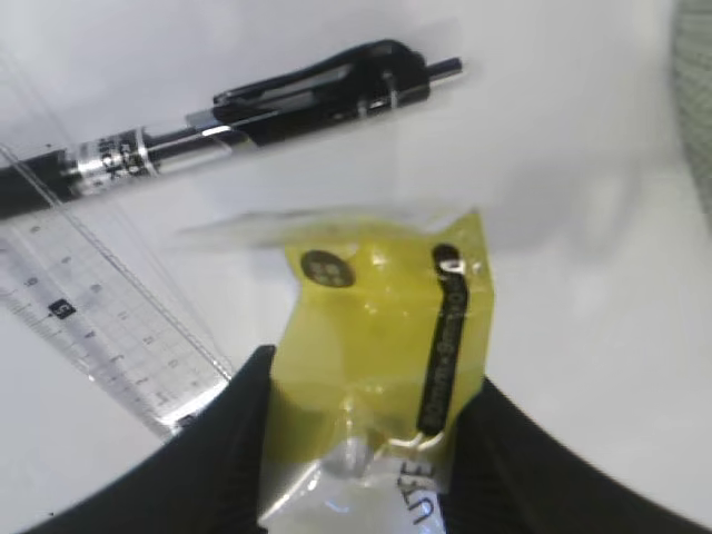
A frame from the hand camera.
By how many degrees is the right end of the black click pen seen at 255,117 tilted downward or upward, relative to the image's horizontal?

upward by 19 degrees

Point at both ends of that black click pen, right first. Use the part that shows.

457,48 and 36,191

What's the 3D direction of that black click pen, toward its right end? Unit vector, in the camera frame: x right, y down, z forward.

(0.95, -0.32, -0.03)

